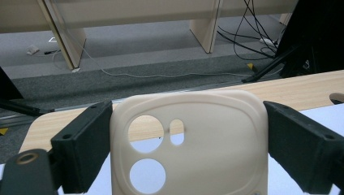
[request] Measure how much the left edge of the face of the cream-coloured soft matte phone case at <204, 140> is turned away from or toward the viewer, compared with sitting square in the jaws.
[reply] Toward the viewer by 1°
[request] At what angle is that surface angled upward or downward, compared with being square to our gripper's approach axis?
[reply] Upward by 16°
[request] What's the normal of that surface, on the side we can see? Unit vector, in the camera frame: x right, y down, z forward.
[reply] x=0.01, y=0.03, z=-1.00
